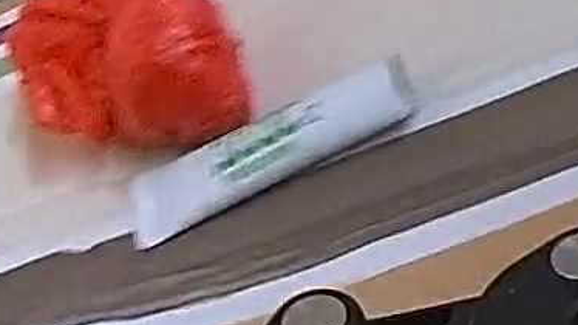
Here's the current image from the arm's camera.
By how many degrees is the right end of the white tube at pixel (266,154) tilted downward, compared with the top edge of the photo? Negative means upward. -28
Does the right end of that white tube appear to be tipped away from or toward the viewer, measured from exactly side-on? Toward.
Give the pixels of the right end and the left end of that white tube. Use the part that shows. (409,77) and (127,230)
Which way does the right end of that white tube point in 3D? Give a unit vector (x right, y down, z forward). (0.79, -0.42, -0.45)
